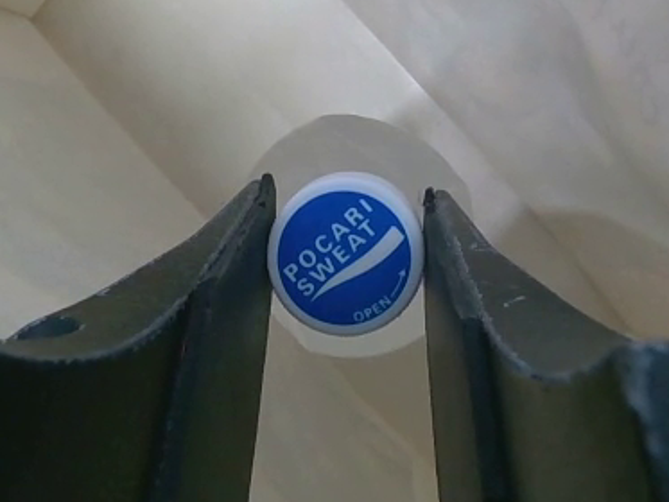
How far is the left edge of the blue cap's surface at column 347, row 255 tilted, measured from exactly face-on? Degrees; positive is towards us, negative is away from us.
-4
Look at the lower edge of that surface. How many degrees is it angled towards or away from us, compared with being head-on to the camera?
away by 3 degrees
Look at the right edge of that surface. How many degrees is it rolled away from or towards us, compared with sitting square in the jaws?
towards by 1 degree
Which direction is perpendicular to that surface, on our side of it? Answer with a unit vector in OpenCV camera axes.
(-0.08, 0.04, -1.00)
